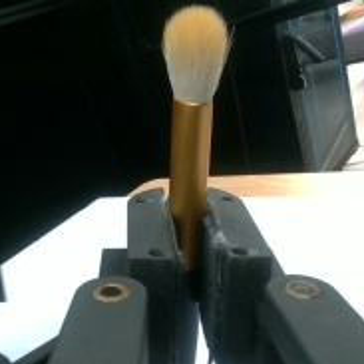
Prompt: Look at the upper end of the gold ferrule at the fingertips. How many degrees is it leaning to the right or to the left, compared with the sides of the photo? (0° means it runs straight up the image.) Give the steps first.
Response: Ends: upper (191, 100); lower (186, 269)
Result: 2° to the right

